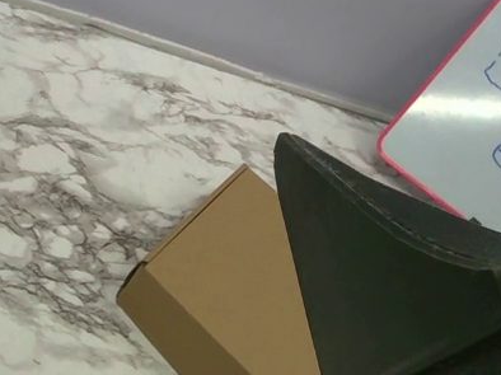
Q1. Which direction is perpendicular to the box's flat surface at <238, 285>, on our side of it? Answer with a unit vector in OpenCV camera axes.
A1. x=0.48, y=-0.60, z=-0.64

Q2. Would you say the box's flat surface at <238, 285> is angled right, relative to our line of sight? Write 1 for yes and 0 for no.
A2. 1

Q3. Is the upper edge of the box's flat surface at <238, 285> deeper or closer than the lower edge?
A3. deeper

